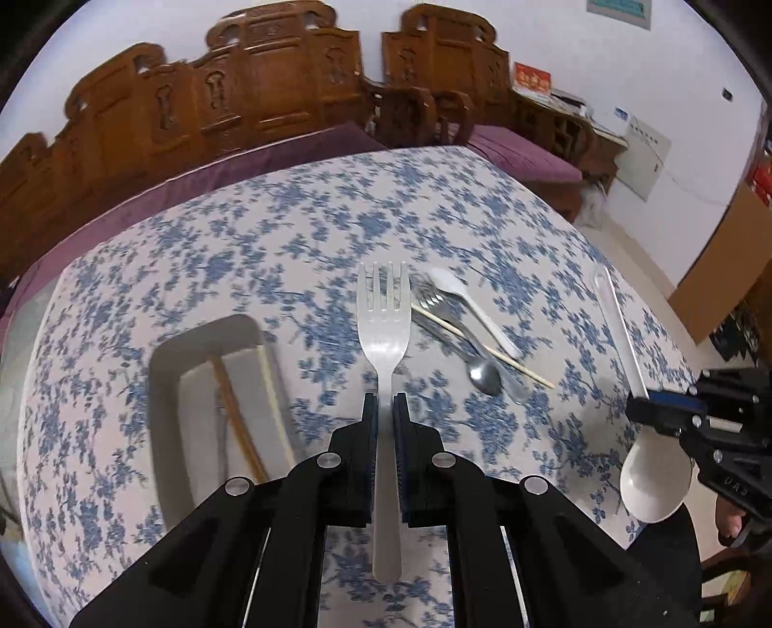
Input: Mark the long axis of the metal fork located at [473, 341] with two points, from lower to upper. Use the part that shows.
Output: [527, 400] and [418, 285]
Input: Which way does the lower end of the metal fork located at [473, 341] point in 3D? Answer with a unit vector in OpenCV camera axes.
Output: [0.57, 0.66, -0.49]
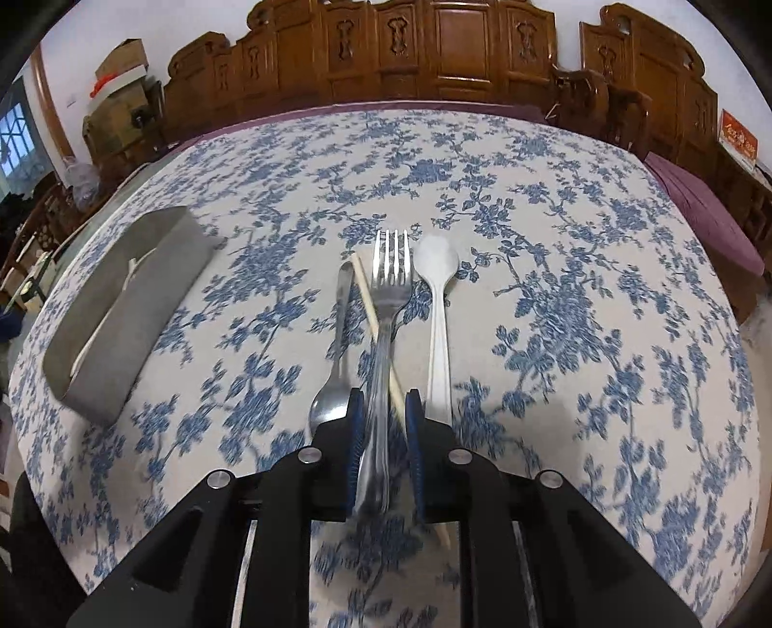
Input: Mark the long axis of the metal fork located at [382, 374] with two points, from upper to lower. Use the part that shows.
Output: [395, 230] and [368, 516]
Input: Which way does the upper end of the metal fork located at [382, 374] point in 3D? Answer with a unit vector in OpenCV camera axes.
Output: [0.08, -0.81, 0.58]
